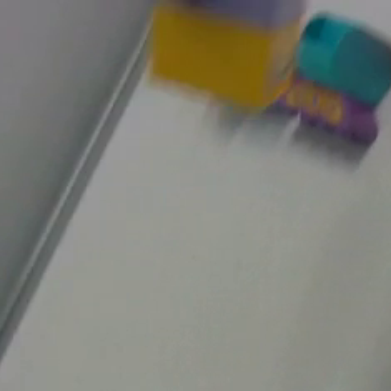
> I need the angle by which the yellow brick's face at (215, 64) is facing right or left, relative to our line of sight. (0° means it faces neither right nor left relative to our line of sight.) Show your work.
Normal (right, down, forward): (-0.30, 0.31, -0.90)
Result: 16° left
